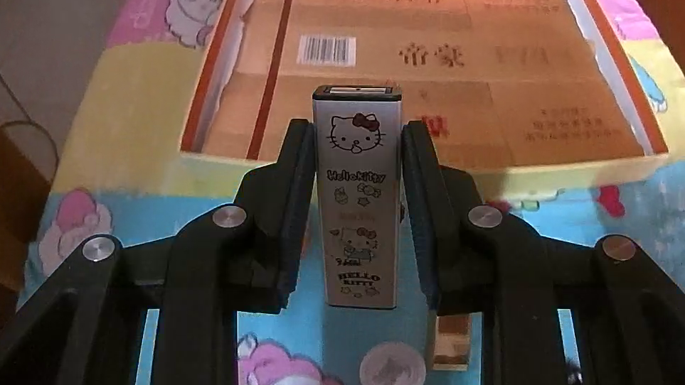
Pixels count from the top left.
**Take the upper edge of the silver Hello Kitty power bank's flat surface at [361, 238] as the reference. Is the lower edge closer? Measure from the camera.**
Nope

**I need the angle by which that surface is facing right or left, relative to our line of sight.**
Left by 5°

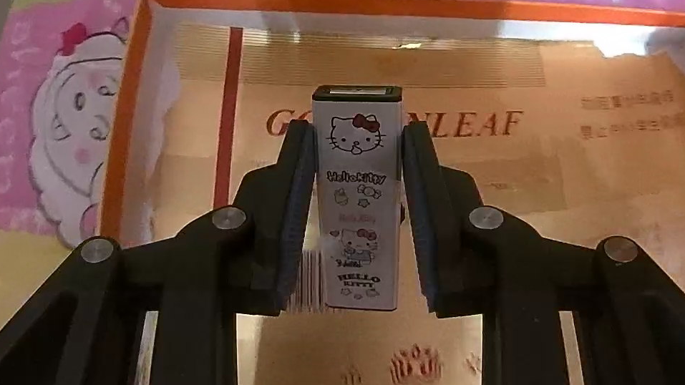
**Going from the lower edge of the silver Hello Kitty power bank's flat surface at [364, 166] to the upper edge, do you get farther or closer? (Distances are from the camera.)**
Closer

